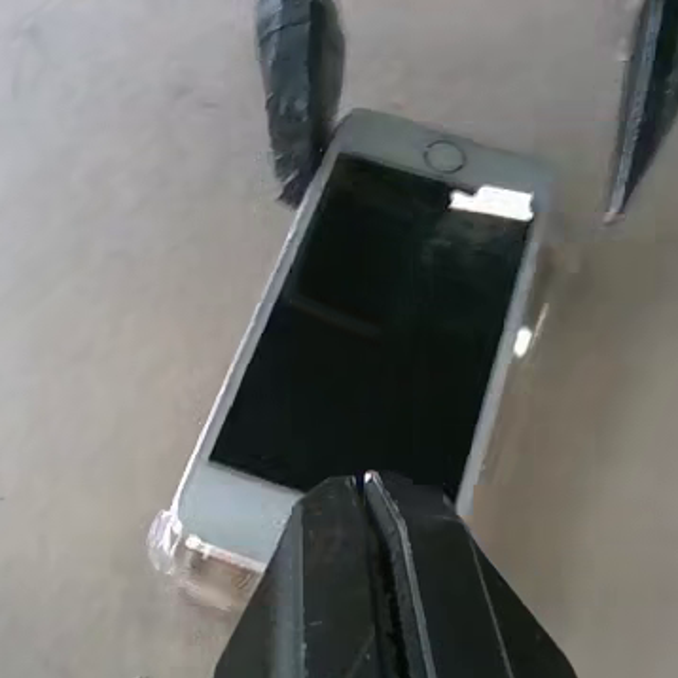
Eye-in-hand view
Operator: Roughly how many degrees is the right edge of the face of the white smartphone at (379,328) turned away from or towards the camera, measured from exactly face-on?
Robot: 8 degrees away
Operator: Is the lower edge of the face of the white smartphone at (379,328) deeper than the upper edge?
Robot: No
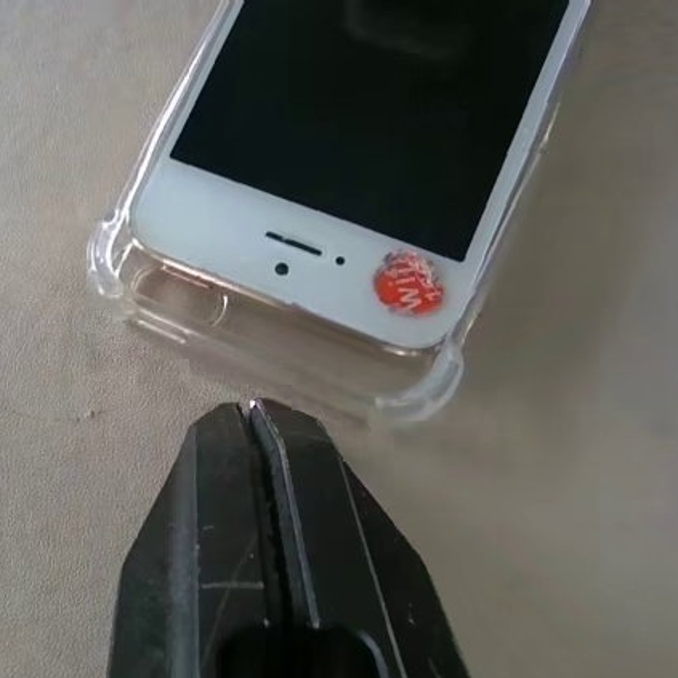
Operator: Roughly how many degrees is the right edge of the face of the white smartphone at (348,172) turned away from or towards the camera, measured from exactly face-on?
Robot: 5 degrees away
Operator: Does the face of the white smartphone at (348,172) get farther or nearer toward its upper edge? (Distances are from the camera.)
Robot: Farther
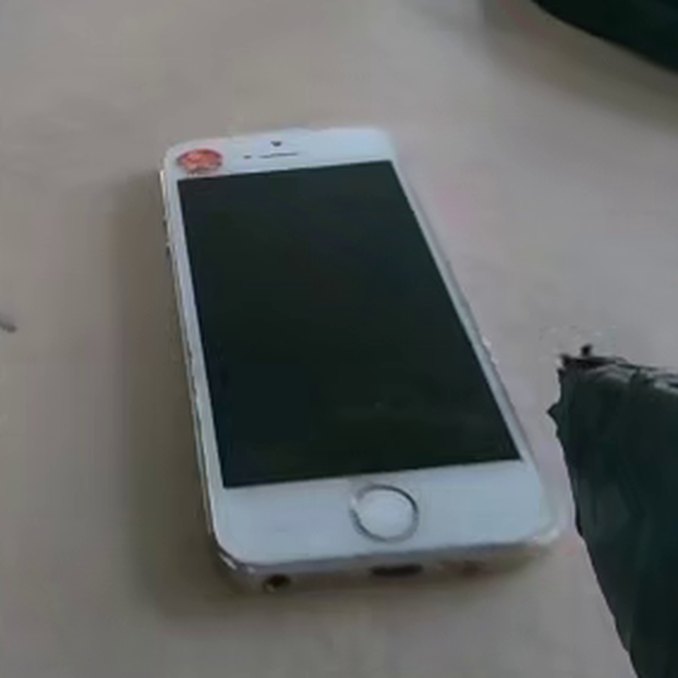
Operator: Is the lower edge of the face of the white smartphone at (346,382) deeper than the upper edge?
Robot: No
